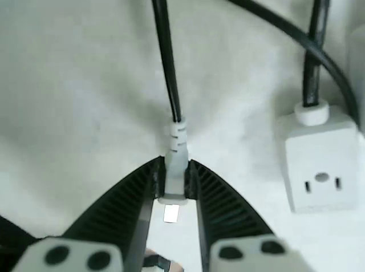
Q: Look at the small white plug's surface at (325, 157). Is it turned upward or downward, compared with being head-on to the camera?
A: Downward
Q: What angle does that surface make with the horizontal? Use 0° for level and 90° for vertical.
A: 7°
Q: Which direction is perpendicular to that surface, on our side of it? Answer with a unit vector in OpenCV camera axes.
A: (-0.16, 0.51, -0.84)
